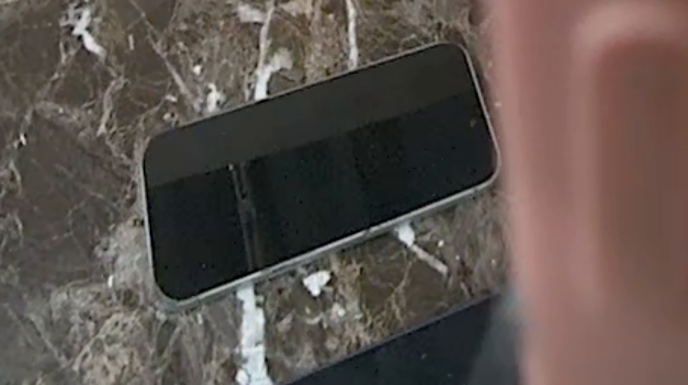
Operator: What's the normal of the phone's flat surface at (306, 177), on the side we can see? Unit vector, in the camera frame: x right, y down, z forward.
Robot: (0.00, -0.37, -0.93)
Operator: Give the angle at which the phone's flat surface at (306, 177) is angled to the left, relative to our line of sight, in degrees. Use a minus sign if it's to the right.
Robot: 1
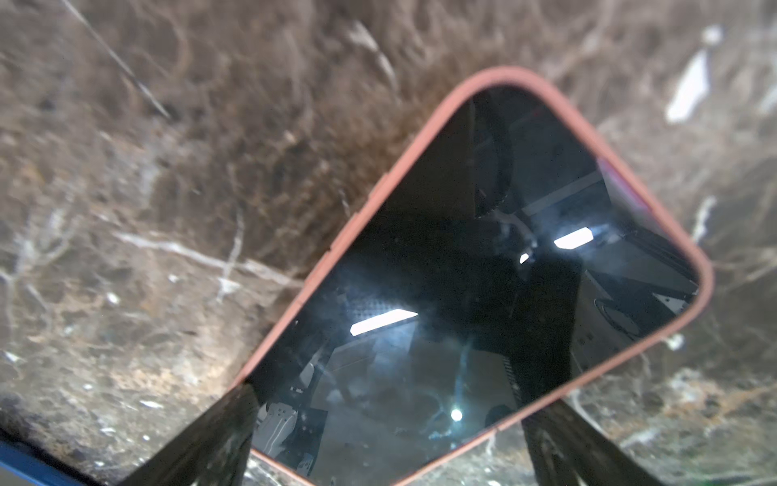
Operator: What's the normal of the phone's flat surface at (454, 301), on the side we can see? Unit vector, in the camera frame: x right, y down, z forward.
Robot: (-0.10, 0.43, -0.90)
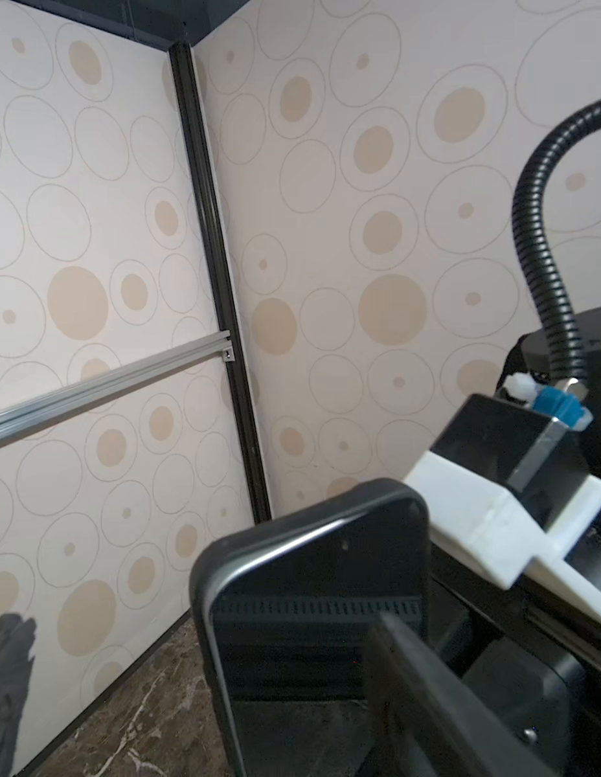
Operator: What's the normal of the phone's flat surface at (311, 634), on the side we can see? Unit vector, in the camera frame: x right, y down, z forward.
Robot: (0.55, 0.21, -0.81)
